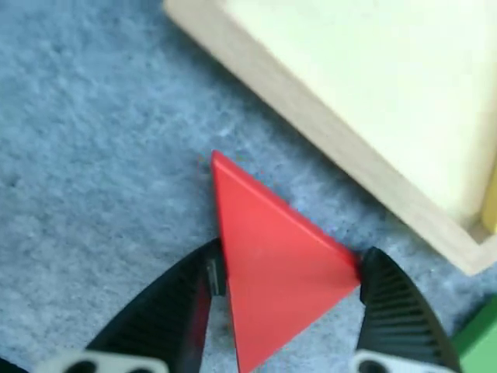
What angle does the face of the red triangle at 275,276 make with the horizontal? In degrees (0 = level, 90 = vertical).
2°
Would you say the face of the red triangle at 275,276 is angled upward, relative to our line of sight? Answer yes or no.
no
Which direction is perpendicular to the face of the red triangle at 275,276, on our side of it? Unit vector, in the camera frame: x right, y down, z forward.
(-0.04, 0.48, -0.88)
